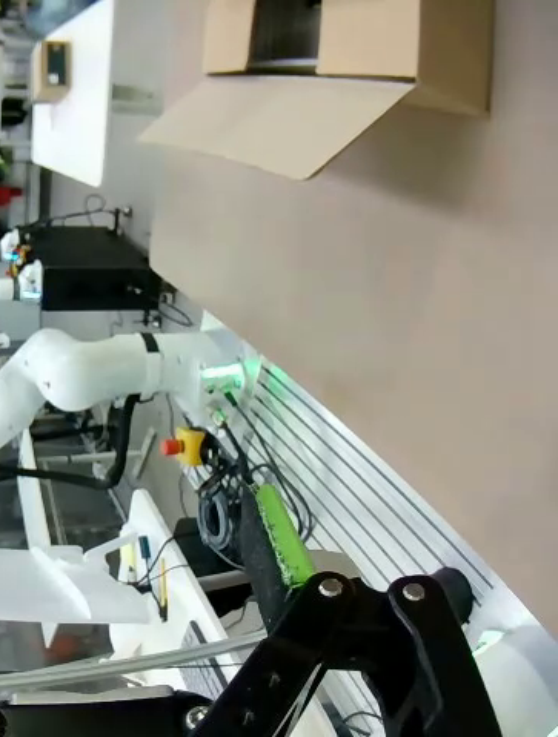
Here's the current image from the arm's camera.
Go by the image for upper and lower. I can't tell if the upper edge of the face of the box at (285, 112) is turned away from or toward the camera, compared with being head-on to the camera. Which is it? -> Away from the camera
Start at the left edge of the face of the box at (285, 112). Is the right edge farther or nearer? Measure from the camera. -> Nearer
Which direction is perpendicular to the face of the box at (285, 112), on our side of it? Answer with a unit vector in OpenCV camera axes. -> [-0.38, -0.65, -0.66]
